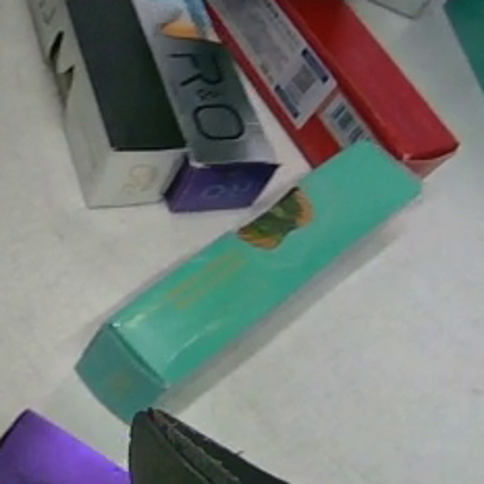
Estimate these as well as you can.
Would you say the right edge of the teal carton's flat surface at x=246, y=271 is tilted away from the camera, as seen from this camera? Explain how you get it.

Normal (right, down, forward): (0.41, -0.52, -0.75)
Result: yes

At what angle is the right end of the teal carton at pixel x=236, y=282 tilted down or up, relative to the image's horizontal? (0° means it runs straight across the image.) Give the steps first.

Ends: right x=401, y=160; left x=91, y=390
Result: up by 37°

